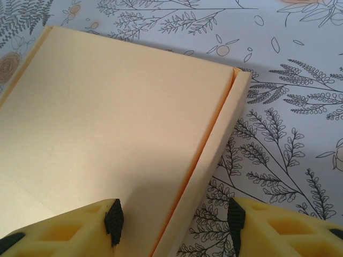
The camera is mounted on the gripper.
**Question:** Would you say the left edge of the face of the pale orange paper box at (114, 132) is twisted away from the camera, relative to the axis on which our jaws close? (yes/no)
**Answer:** yes

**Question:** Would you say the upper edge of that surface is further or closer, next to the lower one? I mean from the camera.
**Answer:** further

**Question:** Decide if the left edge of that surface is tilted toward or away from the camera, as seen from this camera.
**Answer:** away

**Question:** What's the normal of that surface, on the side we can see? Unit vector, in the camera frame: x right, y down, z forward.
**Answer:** (-0.27, -0.30, -0.92)

